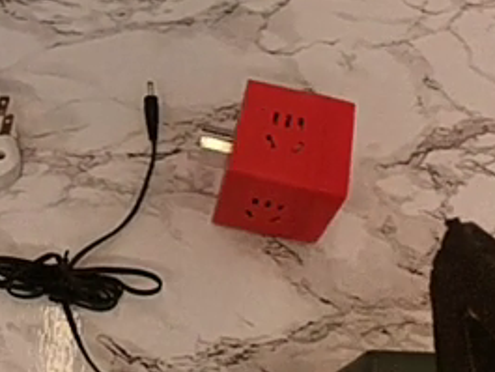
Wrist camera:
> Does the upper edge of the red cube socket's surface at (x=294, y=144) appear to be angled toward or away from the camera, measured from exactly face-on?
away
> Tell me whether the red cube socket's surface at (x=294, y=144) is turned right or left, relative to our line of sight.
right
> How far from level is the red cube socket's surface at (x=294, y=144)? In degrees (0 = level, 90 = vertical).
1°
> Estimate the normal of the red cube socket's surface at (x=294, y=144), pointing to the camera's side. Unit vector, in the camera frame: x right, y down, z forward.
(0.18, -0.46, -0.87)
